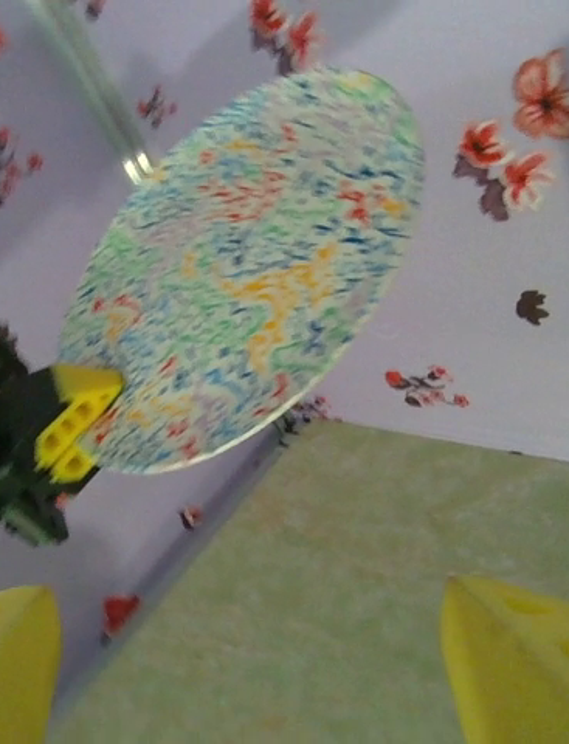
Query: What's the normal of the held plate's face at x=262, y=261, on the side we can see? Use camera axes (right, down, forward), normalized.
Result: [-0.60, -0.41, -0.69]
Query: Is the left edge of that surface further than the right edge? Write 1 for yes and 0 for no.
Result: 1
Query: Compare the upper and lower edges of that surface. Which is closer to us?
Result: Lower
